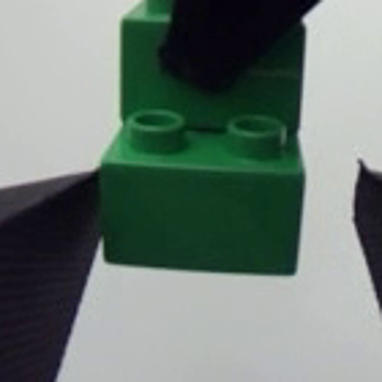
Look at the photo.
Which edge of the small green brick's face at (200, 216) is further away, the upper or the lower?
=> Lower
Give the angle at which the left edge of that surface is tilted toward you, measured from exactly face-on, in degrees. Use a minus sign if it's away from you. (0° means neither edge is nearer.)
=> -7
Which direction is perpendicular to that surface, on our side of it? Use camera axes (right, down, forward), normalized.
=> (-0.12, 0.48, -0.87)
